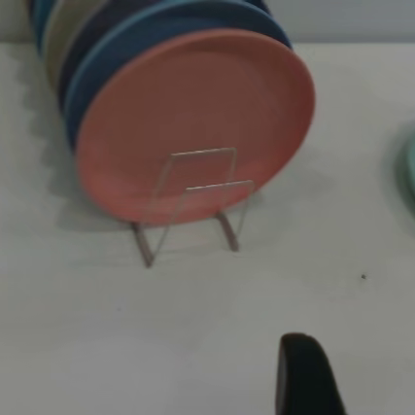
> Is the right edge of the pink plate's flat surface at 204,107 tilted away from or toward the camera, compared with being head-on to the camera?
Away
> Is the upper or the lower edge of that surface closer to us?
Upper
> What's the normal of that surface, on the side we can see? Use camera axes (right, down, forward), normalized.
[0.32, 0.76, -0.57]
